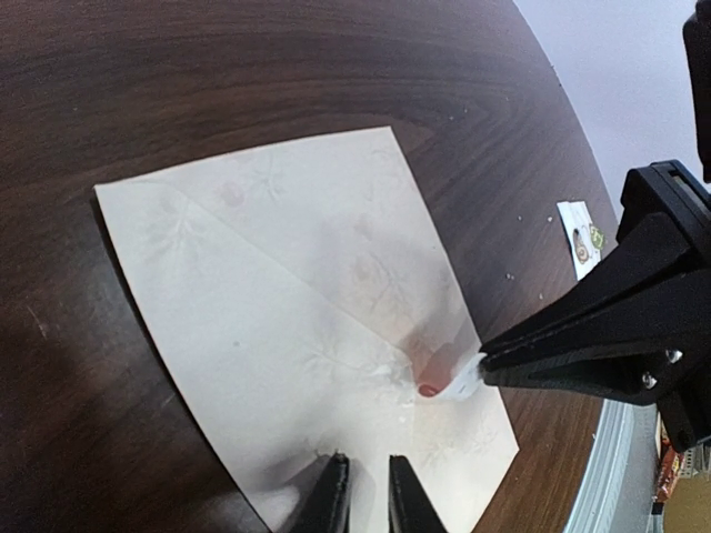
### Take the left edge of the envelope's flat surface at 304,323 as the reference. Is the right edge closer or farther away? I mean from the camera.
Farther away.

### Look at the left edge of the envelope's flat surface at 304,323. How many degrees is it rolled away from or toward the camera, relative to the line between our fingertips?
Toward by 42 degrees.

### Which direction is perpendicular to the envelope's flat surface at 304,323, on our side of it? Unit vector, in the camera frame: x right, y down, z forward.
(0.64, -0.23, -0.74)

